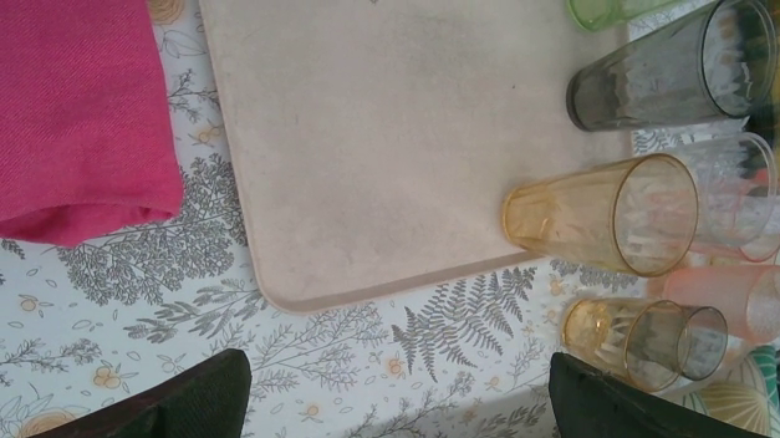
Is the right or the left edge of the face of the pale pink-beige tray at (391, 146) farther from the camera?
the right edge

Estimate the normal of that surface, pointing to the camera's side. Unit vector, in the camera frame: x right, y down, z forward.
(0.39, 0.00, -0.92)

